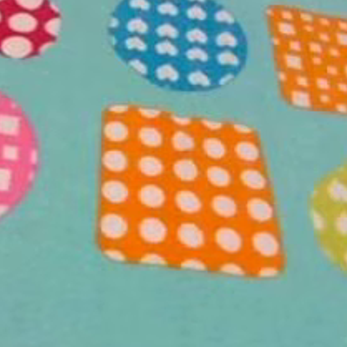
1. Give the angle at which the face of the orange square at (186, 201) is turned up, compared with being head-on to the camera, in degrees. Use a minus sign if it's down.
36
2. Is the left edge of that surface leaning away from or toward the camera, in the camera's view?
toward
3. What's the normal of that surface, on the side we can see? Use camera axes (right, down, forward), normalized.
x=0.27, y=-0.60, z=-0.75
